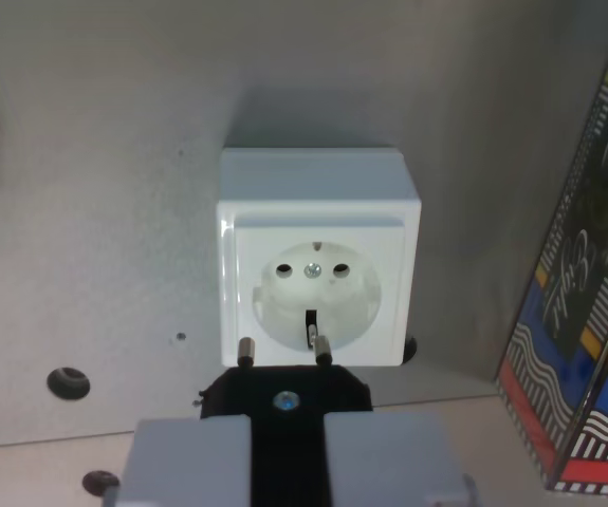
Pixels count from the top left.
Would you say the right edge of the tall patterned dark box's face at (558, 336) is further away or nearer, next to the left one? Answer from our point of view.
nearer
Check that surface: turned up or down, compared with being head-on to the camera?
up
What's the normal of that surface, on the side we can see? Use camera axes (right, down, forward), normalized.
[-0.99, -0.11, -0.11]
